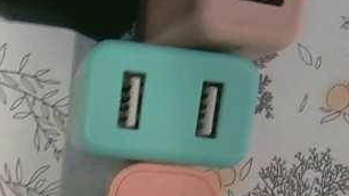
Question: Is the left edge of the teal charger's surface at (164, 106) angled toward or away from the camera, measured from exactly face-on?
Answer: Toward.

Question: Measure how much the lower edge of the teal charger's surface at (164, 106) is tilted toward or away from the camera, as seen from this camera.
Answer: Toward by 3°.

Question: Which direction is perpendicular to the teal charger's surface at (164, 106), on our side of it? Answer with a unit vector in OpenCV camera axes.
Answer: [0.26, -0.07, -0.96]

